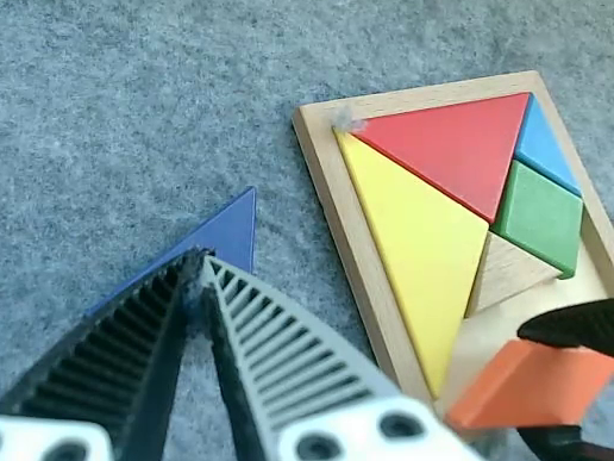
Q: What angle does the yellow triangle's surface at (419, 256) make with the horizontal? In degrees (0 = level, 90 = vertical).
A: 3°
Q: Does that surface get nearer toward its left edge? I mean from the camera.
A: yes
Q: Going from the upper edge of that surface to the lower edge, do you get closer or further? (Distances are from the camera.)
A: closer
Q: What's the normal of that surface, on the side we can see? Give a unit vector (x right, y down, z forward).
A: x=0.38, y=-0.23, z=-0.89
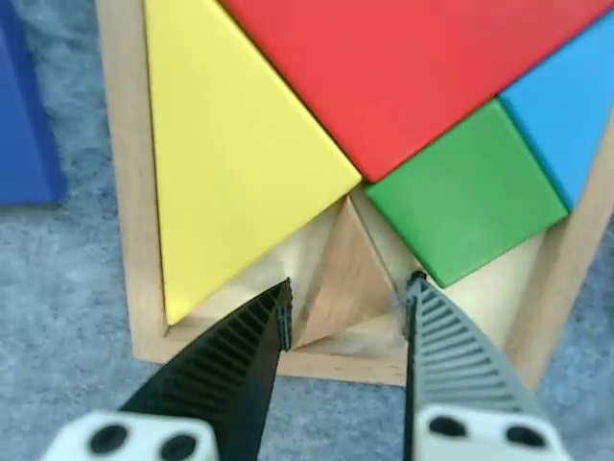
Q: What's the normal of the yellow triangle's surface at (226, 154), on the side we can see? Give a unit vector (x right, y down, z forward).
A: x=-0.05, y=0.39, z=-0.92
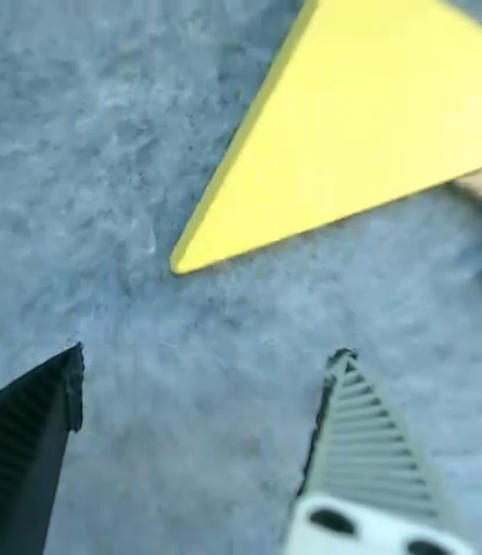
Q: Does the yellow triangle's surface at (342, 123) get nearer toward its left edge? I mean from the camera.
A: yes
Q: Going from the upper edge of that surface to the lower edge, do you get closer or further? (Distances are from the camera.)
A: further
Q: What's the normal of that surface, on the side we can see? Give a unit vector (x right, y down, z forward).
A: x=0.27, y=0.44, z=-0.86
